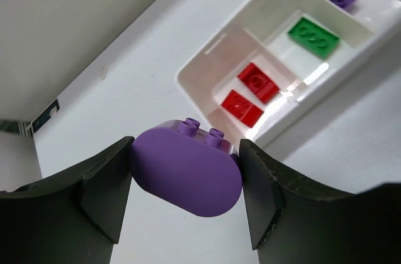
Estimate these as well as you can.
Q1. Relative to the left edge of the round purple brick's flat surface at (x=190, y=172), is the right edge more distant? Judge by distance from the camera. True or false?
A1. False.

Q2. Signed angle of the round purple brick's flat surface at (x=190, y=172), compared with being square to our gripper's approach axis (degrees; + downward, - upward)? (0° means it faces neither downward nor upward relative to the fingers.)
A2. -44

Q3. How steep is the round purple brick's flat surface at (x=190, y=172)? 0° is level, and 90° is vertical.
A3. 24°.

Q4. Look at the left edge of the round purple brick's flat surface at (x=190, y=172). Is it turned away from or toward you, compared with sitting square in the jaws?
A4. Away from me.

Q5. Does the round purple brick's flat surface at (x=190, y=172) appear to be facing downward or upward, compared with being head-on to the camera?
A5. Downward.

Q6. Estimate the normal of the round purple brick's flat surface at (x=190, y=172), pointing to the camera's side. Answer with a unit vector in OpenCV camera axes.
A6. [-0.16, 0.17, -0.97]

